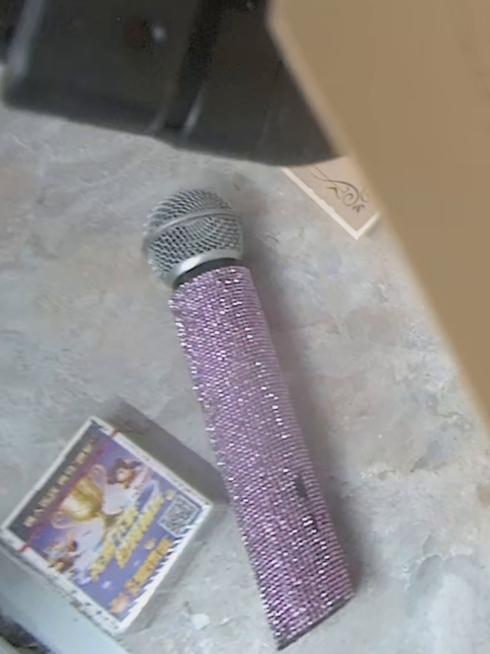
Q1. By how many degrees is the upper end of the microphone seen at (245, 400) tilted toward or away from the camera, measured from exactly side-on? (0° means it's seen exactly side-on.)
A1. 17 deg away

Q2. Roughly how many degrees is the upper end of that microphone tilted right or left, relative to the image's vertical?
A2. 18 deg left

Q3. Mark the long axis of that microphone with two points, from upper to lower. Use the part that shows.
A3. (179, 192) and (317, 624)

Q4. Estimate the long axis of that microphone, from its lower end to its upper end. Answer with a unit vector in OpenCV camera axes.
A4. x=-0.33, y=-0.88, z=0.35

